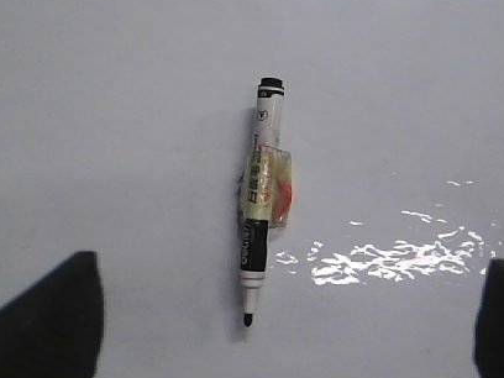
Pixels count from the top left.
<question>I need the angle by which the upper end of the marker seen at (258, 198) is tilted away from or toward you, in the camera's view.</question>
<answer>0°</answer>
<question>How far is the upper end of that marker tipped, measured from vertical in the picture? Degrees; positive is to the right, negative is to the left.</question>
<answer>5</answer>
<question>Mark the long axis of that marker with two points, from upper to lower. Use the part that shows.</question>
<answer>(268, 77) and (247, 325)</answer>
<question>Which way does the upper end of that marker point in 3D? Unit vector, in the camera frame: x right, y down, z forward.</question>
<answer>(0.08, -1.00, 0.01)</answer>
